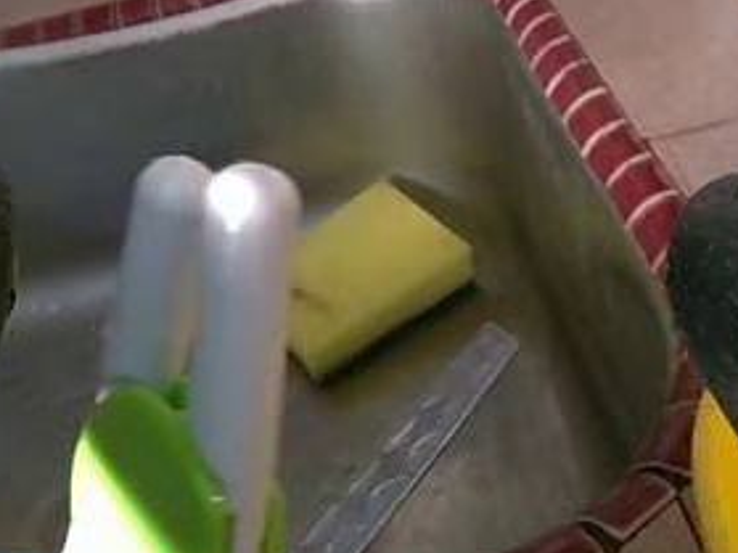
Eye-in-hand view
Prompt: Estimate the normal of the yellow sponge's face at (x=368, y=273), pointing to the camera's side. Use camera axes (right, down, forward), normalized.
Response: [-0.18, -0.60, -0.78]

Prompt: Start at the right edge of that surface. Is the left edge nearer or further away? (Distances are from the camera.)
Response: Further away.

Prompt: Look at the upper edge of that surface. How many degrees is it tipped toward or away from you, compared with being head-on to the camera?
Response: 38° away from me.

